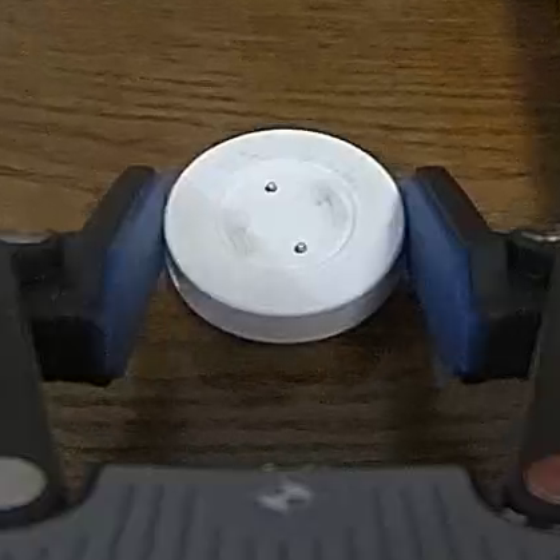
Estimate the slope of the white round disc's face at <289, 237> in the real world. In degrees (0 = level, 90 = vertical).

8 degrees

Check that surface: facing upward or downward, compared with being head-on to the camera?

upward

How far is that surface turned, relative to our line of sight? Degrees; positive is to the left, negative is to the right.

-2

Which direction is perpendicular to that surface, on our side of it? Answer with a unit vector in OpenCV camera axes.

x=0.02, y=-0.48, z=-0.88

